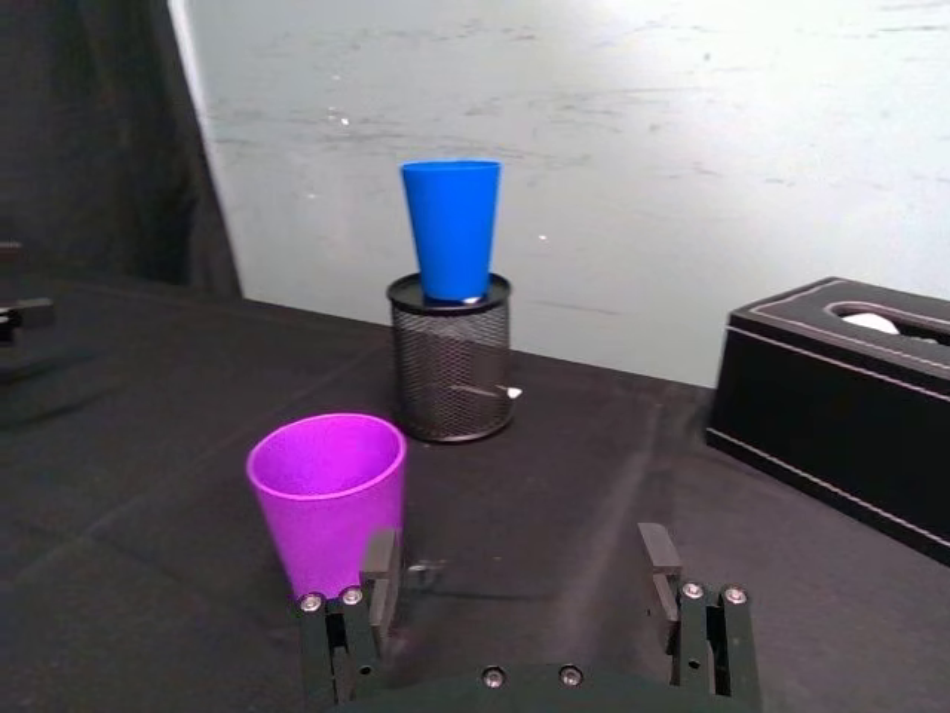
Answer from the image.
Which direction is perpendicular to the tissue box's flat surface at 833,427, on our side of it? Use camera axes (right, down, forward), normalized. (-0.81, 0.29, -0.51)
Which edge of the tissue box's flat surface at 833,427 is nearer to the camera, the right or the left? right
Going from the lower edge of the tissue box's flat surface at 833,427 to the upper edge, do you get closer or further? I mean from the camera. closer
